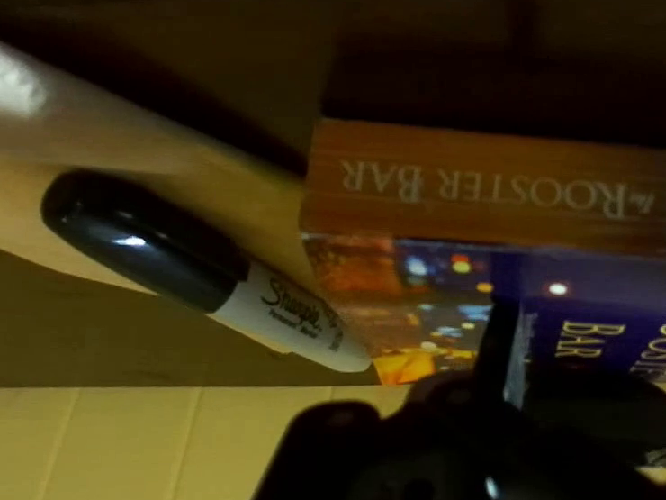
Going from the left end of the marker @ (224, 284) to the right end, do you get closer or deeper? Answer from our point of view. deeper
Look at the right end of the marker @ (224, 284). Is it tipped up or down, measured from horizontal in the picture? down
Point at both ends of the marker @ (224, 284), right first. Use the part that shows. (370, 364) and (49, 187)
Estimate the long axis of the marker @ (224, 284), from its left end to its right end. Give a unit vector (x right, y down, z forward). x=0.51, y=0.43, z=0.75
